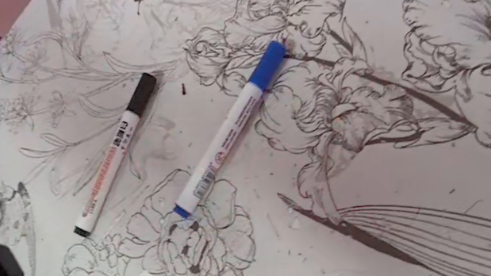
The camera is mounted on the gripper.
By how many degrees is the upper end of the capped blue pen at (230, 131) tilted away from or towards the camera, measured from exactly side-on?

7° away

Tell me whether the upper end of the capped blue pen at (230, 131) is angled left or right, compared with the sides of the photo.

right

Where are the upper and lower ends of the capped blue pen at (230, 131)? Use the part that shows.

(283, 41) and (178, 219)

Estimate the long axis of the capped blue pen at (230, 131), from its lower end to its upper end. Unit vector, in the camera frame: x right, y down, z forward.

x=0.52, y=-0.84, z=0.12

